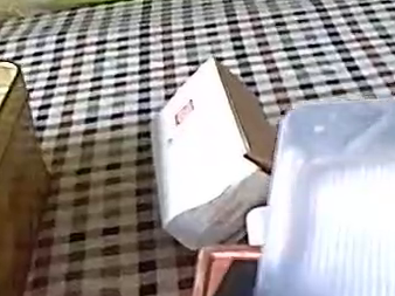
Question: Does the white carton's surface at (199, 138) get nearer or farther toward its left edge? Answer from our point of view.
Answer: farther

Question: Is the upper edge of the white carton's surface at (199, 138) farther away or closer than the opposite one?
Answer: farther away

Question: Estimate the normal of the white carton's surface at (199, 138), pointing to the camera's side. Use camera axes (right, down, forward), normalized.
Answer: [-0.71, -0.55, -0.44]

